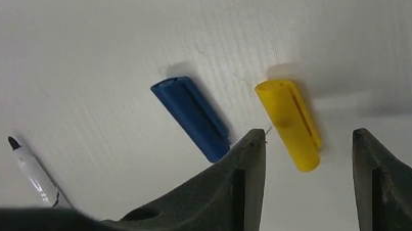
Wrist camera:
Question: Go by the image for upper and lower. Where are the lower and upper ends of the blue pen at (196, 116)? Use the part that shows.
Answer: (225, 155) and (166, 76)

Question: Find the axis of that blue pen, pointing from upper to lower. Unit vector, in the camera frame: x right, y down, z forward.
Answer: (0.55, 0.78, 0.29)

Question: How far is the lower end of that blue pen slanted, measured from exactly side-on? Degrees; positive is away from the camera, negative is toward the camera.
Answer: 17

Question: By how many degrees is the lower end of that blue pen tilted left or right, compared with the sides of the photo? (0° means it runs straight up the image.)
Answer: 36 deg right

